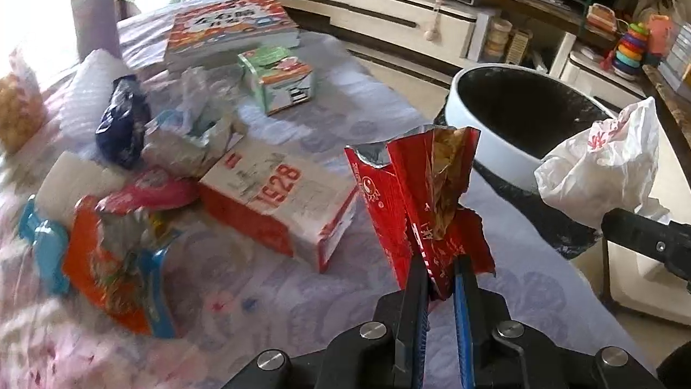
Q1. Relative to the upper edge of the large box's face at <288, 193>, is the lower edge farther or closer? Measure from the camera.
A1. closer

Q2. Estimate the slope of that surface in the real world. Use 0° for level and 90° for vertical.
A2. 4°

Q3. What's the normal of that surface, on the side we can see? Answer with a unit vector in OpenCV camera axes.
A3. (0.06, -0.62, -0.78)

